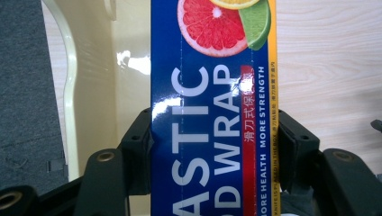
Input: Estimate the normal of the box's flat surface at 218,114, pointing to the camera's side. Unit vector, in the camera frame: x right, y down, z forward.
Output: [0.01, -0.06, -1.00]
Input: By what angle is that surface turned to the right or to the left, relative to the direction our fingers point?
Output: 0 degrees
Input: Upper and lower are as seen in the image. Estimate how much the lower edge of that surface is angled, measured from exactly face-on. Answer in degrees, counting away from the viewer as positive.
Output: -1
